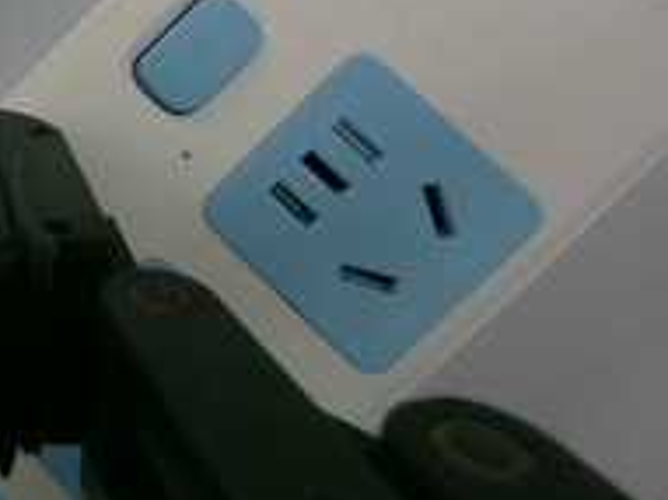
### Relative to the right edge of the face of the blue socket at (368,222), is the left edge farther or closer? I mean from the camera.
closer

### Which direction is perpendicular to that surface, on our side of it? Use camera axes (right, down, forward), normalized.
[0.34, 0.08, -0.94]

